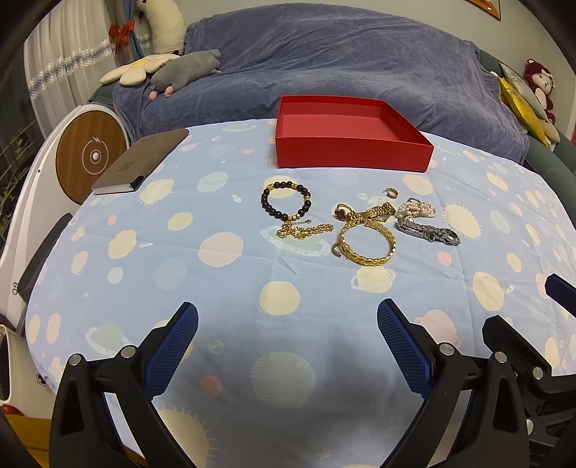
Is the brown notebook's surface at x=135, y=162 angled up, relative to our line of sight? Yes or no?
yes
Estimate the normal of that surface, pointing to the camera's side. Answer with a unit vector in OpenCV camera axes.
(-0.02, -0.64, -0.77)
